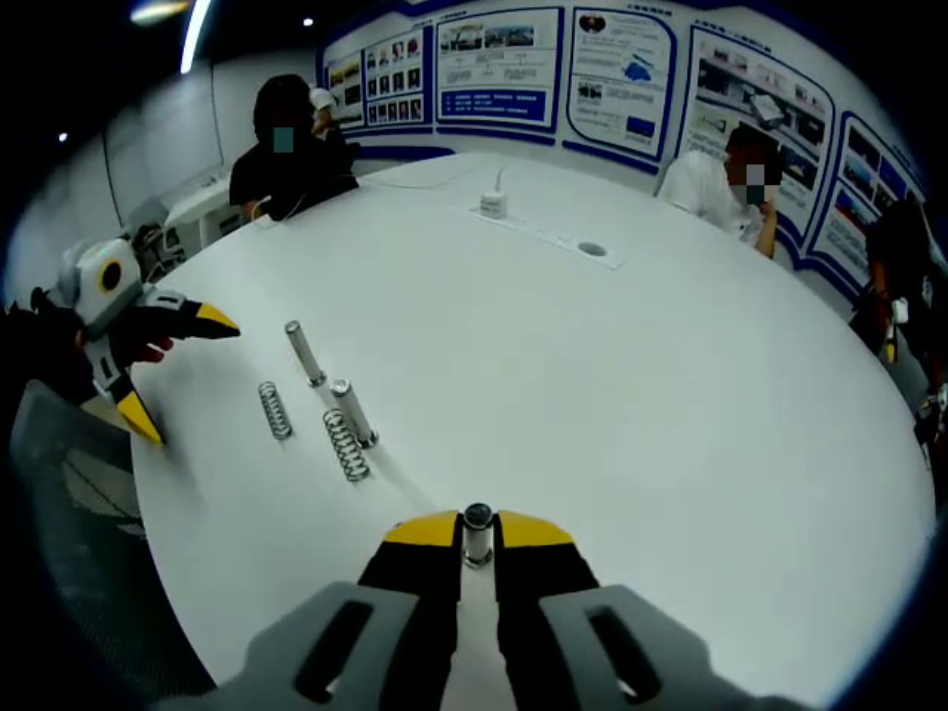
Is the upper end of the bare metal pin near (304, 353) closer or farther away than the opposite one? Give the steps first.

Ends: upper (290, 321); lower (320, 385)
Axis, lower to upper (right, down, forward): (0.01, -0.70, -0.71)
Result: Closer

